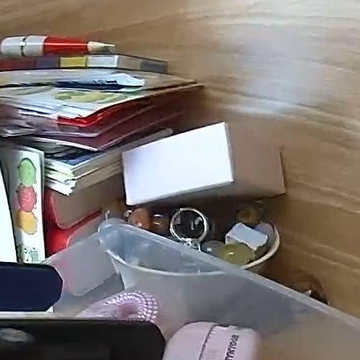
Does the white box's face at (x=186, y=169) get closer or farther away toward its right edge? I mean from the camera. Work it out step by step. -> Normal (right, down, forward): x=-0.57, y=-0.02, z=-0.82
Result: Closer.
